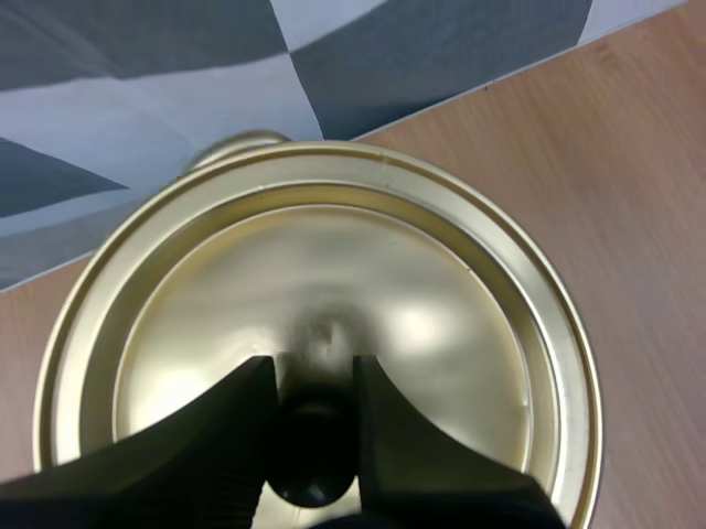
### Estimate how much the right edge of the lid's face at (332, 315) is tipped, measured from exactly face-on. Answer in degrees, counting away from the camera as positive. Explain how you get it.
Normal (right, down, forward): (-0.03, -0.12, -0.99)
Result: -4

